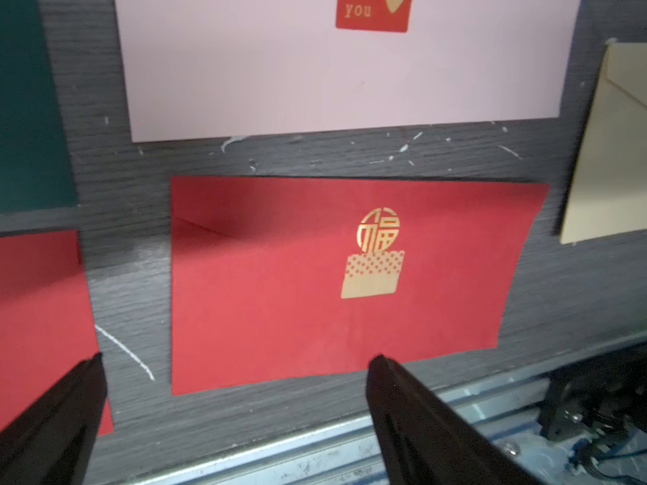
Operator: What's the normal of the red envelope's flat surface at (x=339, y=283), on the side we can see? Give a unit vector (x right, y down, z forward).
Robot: (0.48, 0.38, -0.79)
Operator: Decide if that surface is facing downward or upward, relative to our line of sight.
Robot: Down.
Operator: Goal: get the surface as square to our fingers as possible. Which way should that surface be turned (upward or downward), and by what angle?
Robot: Turn it 9 degrees down.
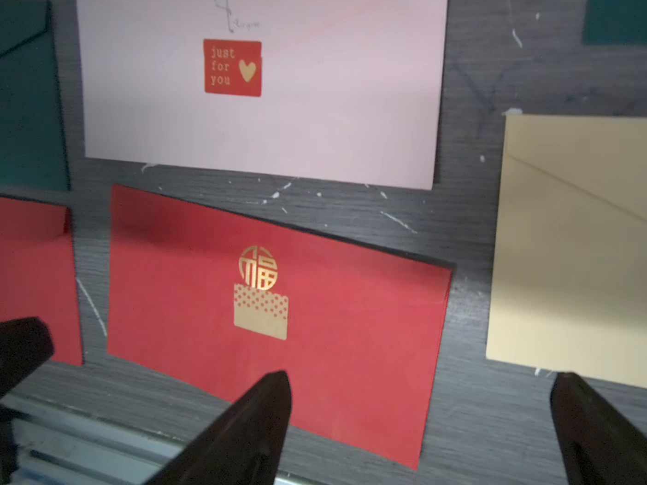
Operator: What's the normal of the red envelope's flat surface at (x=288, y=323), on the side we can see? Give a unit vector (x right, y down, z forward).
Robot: (-0.52, 0.23, -0.82)
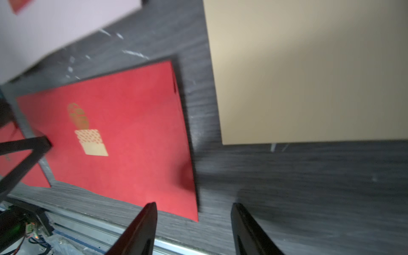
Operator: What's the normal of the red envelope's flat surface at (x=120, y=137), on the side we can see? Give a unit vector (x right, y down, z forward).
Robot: (-0.32, 0.36, -0.88)
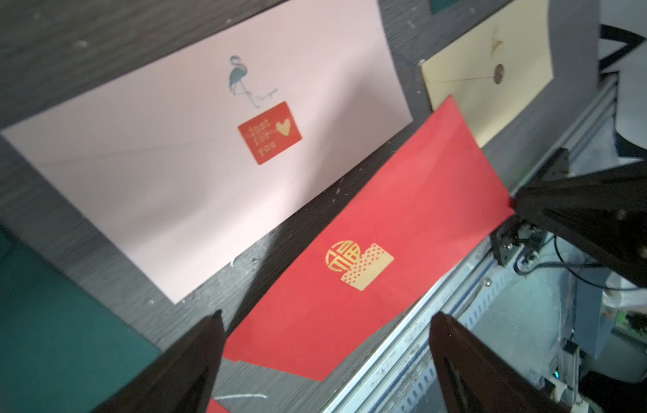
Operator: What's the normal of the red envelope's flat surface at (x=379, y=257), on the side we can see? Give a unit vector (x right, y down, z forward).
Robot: (0.25, 0.46, -0.85)
